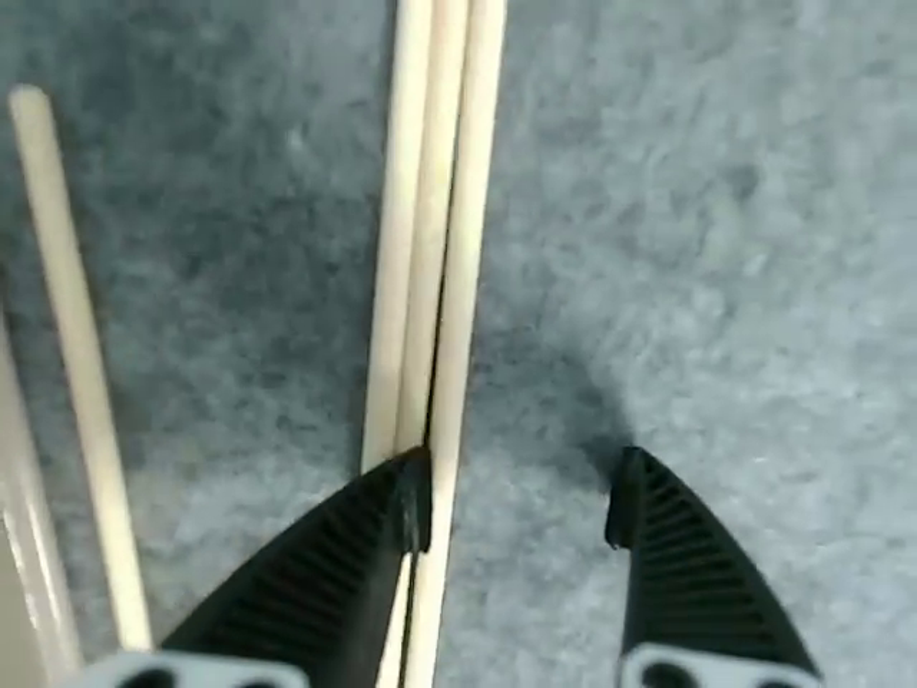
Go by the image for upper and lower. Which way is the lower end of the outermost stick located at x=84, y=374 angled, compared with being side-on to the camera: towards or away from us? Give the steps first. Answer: Ends: lower x=140, y=651; upper x=30, y=86
Axis, upper to lower (right, down, forward): [0.07, 0.97, 0.22]
Result: away from us
